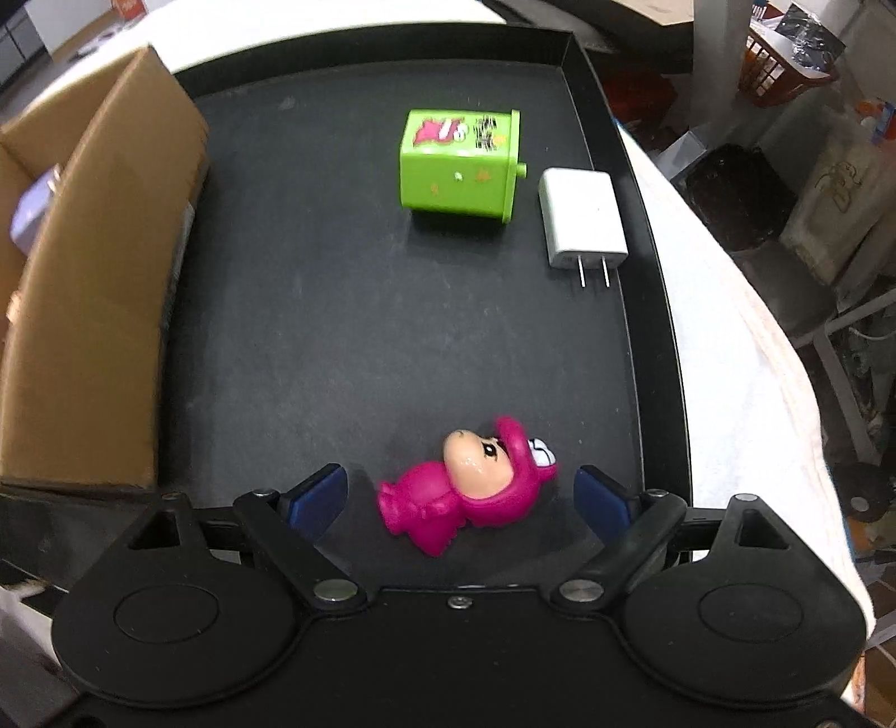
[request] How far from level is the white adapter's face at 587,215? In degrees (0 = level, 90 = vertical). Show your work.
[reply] Normal (right, down, forward): x=0.02, y=-0.17, z=-0.99
Up: x=0.03, y=-0.23, z=-0.97
Result: 4 degrees.
